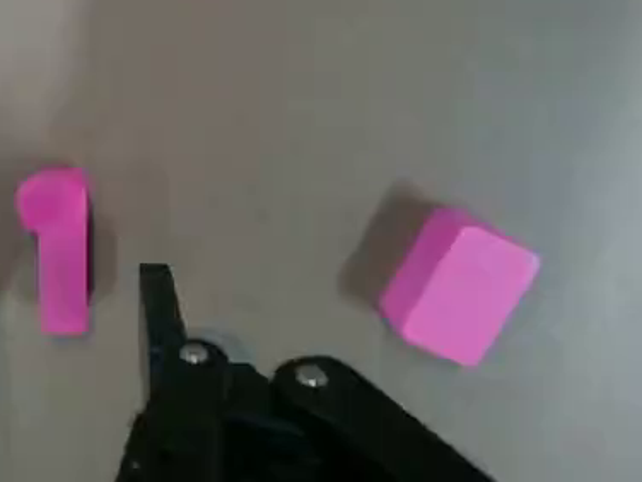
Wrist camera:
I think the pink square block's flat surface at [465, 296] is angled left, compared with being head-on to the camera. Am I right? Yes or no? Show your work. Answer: Normal (right, down, forward): [0.31, 0.37, -0.87]
Result: No.
